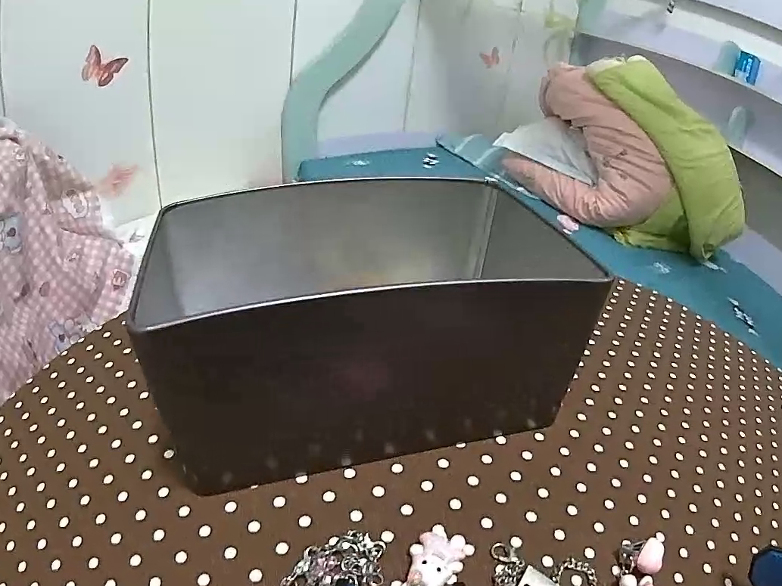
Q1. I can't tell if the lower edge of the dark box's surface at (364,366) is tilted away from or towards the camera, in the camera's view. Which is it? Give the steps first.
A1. Normal (right, down, forward): (0.29, 0.51, -0.81)
Result: away from the camera

